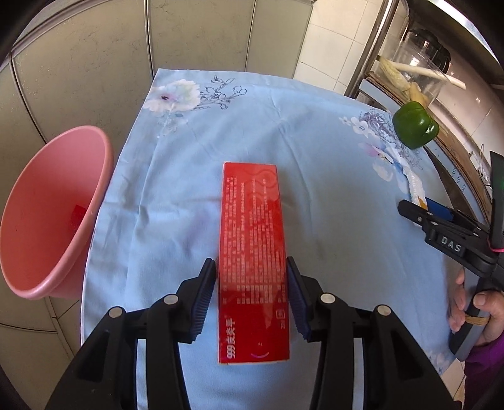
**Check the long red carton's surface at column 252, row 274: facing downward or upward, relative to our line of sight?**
Up

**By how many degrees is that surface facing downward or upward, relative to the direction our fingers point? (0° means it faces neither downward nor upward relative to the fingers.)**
43 degrees up

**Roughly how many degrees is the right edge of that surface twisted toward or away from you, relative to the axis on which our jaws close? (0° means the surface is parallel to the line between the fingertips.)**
6 degrees away

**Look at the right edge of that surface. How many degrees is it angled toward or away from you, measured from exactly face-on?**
8 degrees away

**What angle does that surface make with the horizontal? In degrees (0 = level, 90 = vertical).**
1 degree

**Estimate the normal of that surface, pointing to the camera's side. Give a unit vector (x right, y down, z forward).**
[0.13, -0.51, -0.85]

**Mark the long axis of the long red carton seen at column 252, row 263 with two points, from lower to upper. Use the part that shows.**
column 255, row 364 and column 249, row 161

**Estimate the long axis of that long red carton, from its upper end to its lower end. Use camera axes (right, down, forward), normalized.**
[0.03, 0.86, -0.51]

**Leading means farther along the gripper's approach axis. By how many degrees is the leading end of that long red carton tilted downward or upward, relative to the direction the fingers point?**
47 degrees up

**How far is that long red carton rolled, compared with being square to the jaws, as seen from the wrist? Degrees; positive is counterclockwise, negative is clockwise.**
2

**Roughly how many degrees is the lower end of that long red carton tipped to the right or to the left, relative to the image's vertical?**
2 degrees right

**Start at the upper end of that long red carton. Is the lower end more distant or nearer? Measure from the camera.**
Nearer

